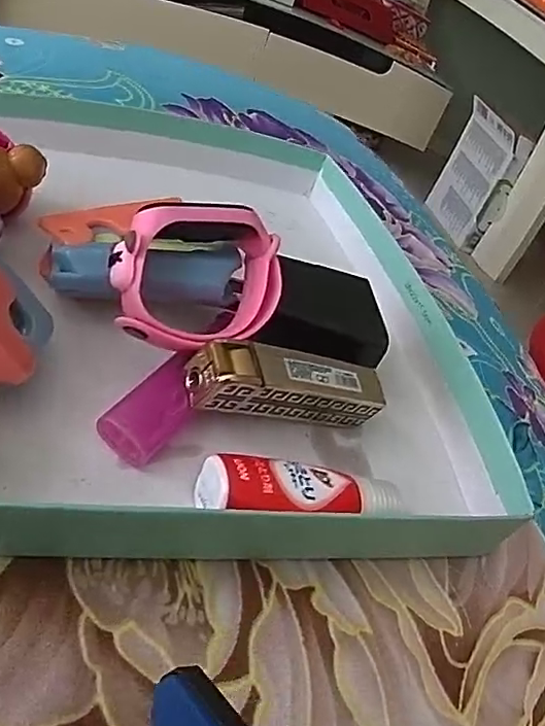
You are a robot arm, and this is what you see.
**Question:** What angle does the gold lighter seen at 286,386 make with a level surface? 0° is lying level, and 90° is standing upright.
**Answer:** 6 degrees

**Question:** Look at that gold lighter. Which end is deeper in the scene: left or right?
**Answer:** the right end

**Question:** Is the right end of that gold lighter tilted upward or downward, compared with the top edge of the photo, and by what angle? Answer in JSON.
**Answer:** {"direction": "down", "degrees": 9}

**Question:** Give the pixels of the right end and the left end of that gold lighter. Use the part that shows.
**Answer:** 384,404 and 186,371

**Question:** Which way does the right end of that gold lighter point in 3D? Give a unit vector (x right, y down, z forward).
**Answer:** [0.77, 0.11, 0.62]

